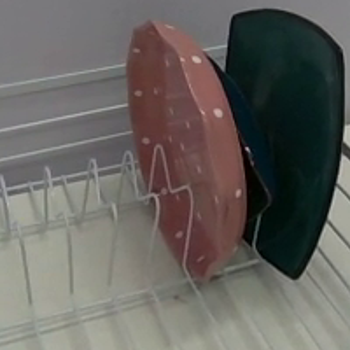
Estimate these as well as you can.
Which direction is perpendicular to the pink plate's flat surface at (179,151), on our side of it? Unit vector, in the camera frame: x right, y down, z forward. [-0.94, 0.21, -0.28]
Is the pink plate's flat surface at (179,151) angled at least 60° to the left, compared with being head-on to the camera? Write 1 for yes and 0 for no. 1
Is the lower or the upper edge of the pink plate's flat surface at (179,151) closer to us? The upper edge.
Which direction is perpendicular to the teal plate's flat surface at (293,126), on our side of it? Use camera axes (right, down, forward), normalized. [-0.95, 0.03, -0.31]
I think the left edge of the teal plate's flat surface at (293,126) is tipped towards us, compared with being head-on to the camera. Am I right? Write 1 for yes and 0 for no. 0
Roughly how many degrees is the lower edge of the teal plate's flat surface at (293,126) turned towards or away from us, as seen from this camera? 0°.
